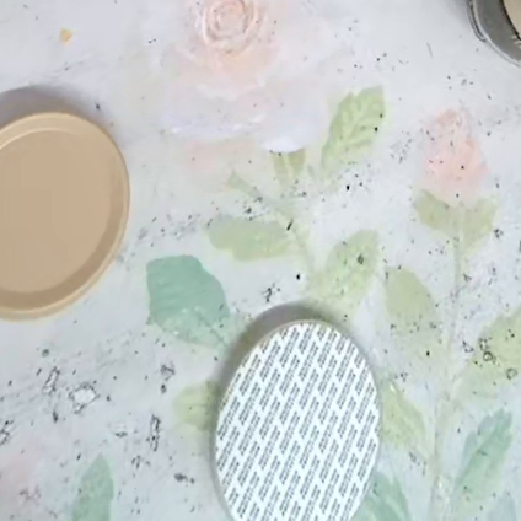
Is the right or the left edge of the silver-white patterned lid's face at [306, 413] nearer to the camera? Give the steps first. Normal (right, down, forward): x=0.26, y=0.02, z=-0.96
Result: the left edge
